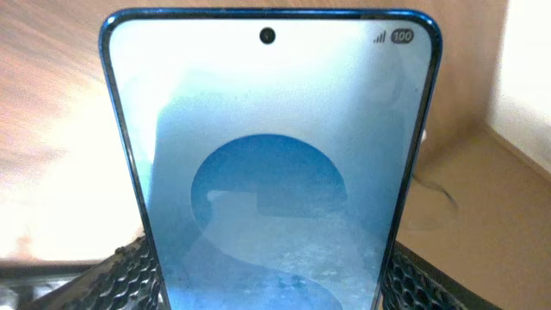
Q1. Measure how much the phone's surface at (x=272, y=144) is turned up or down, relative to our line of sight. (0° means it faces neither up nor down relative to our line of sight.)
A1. 22 deg down

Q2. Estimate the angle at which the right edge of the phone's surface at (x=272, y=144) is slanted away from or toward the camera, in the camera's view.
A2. 3 deg toward the camera

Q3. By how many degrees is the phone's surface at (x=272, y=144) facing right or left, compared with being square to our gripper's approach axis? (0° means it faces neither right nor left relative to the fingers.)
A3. 2 deg left

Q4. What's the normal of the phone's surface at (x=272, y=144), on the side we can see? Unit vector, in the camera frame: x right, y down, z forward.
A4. x=-0.04, y=0.42, z=-0.91

